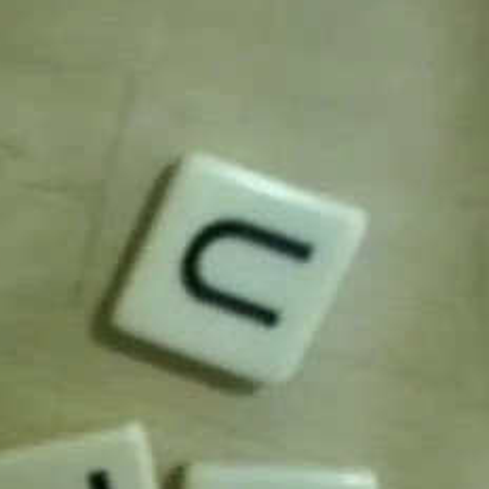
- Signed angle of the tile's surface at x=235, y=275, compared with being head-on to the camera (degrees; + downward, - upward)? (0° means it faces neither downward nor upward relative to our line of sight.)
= 11
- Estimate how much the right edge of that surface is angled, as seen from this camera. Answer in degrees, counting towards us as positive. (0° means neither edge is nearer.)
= -11
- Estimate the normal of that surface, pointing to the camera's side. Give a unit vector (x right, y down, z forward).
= x=0.19, y=0.16, z=-0.97
